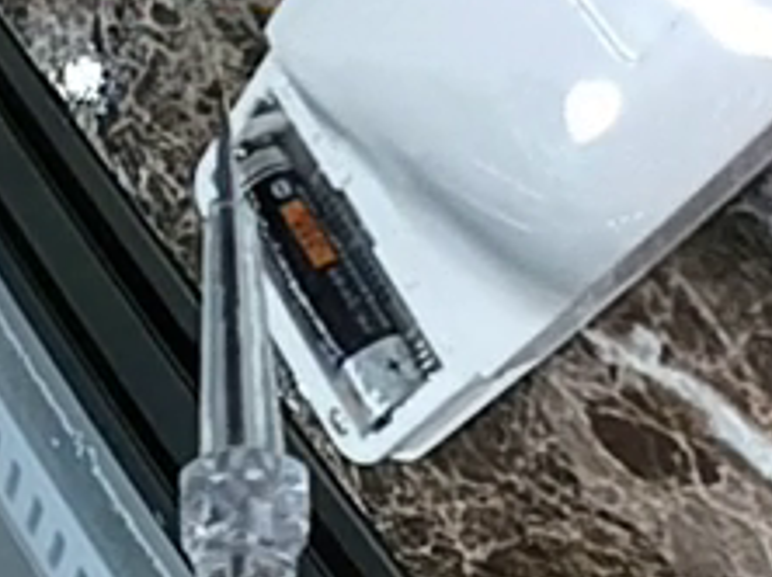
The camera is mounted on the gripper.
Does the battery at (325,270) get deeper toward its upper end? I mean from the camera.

yes

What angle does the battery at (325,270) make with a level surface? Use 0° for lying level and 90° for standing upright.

3°

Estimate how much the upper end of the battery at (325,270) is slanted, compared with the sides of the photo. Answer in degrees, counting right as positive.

-28

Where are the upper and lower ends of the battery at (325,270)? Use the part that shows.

(248,127) and (402,414)

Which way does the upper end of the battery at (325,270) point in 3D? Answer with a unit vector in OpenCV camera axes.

[-0.47, -0.86, 0.18]

